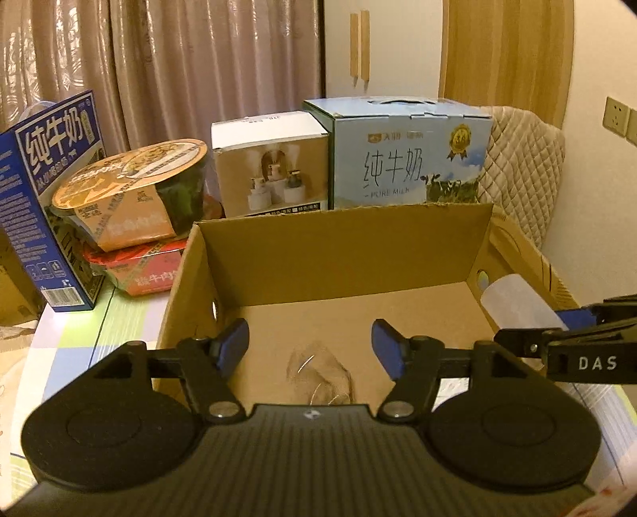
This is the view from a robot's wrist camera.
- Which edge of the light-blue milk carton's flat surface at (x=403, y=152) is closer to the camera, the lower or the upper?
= upper
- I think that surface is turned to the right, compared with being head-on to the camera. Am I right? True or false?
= true
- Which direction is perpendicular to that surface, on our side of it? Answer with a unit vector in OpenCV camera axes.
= x=0.33, y=0.61, z=-0.72
